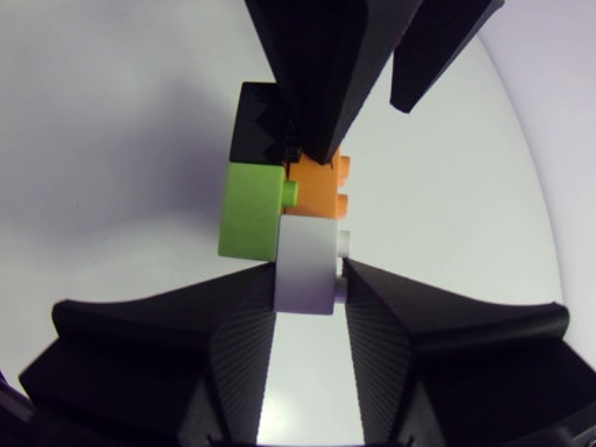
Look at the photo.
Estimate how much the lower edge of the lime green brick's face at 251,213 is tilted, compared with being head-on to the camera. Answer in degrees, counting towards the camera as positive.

3

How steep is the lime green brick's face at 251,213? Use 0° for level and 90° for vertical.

32 deg

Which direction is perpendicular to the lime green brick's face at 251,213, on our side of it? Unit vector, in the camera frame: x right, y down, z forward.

[0.00, -0.03, -1.00]

